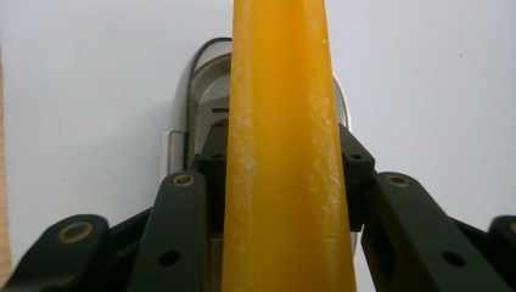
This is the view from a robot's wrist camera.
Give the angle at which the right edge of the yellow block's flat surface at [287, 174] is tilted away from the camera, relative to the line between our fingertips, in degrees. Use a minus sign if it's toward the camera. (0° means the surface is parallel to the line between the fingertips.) -1
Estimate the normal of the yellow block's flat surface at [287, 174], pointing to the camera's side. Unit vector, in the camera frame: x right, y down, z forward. x=-0.02, y=-0.23, z=-0.97
